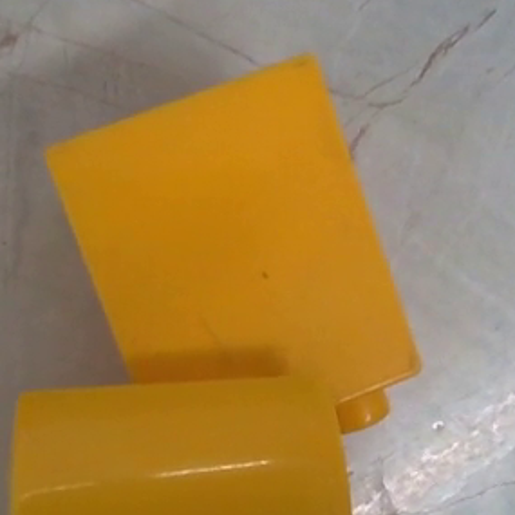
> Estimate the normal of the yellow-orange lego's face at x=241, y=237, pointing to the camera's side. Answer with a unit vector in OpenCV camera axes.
x=0.20, y=-0.01, z=-0.98
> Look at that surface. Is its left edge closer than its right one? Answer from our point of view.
Yes.
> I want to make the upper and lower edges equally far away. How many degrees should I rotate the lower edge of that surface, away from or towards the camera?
Turn it away from the camera by 2 degrees.
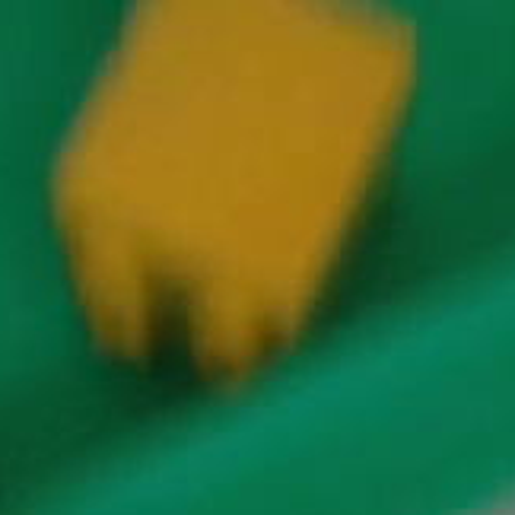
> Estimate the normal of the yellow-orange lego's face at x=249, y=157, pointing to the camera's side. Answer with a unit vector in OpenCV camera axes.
x=0.02, y=-0.41, z=-0.91
